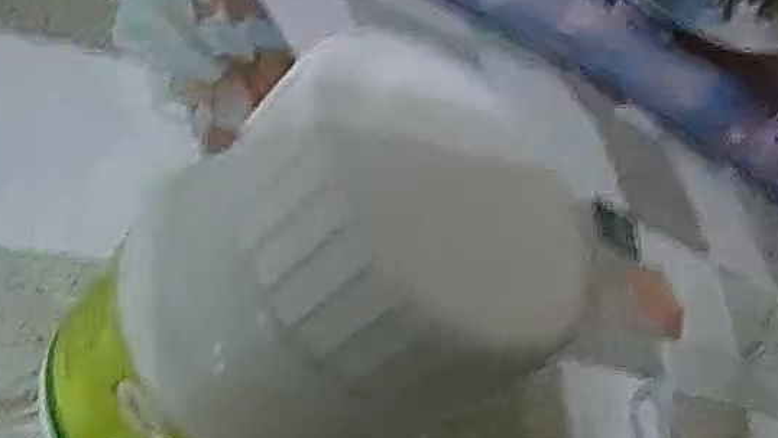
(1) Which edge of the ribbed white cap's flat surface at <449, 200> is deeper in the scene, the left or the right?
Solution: Right
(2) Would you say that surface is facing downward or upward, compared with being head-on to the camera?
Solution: Up
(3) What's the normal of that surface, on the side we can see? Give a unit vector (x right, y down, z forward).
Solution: x=0.59, y=-0.47, z=-0.65
